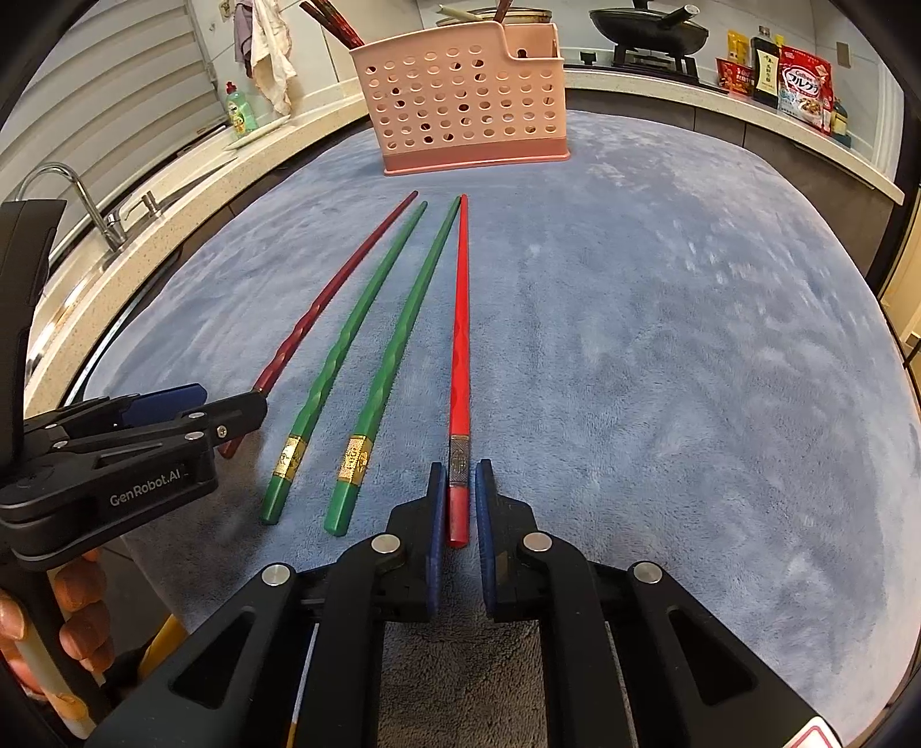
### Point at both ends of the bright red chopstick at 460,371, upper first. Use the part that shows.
464,194 and 457,548

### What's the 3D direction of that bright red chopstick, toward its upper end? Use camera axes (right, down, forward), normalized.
x=0.02, y=-0.80, z=0.60

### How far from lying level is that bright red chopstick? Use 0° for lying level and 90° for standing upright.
1°

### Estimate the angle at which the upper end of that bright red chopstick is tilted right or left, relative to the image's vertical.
1° right

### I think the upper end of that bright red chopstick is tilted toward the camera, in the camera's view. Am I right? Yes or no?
No

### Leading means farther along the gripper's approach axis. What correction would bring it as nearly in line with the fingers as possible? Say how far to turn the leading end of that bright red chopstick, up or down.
Turn it 40° down

